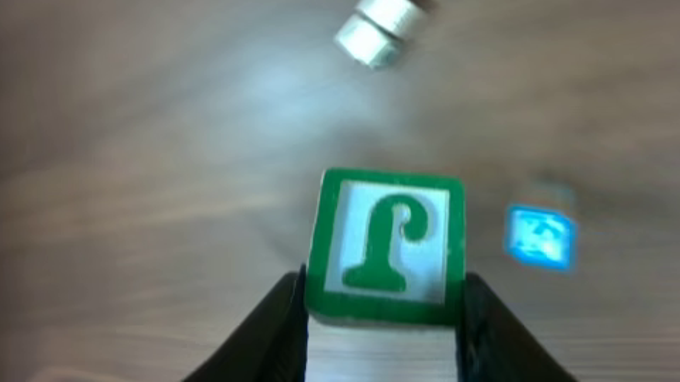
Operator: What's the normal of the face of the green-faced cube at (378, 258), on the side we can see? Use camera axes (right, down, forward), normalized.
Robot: (-0.10, -0.38, -0.92)
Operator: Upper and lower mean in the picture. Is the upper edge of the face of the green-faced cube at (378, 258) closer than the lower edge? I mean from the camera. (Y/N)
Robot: N
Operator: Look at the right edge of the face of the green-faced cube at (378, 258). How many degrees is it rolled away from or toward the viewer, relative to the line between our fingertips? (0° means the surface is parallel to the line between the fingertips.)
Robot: toward by 1 deg
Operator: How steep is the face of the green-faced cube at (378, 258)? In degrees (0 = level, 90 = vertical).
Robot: 38 deg
